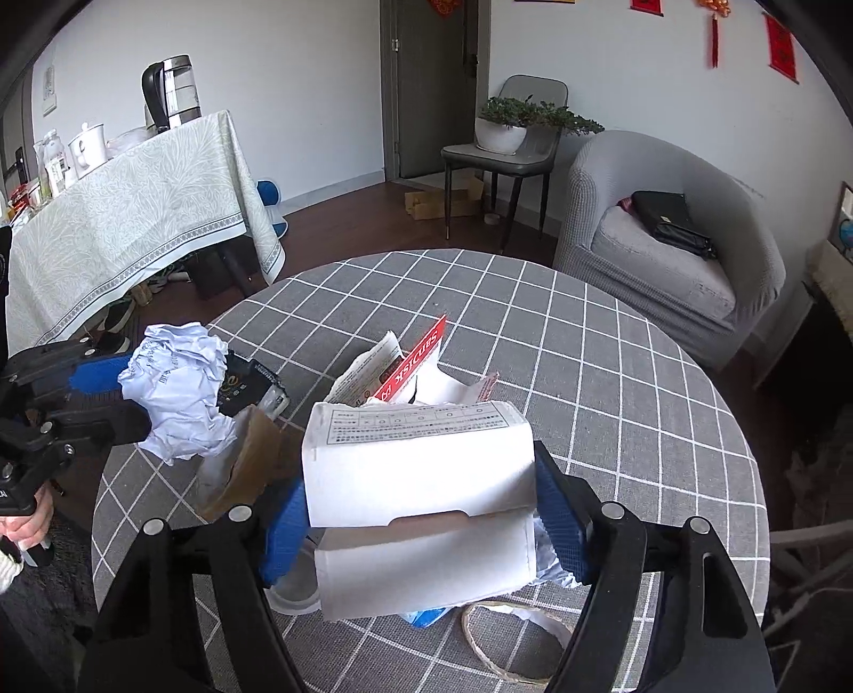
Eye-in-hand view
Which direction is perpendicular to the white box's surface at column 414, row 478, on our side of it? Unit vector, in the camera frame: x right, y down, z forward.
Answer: [0.14, -0.22, -0.97]
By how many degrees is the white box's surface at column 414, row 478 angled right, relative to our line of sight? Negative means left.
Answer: 6
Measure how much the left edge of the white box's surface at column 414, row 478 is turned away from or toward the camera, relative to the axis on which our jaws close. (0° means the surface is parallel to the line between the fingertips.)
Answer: 8° toward the camera
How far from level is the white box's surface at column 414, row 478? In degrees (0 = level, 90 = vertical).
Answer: 33°
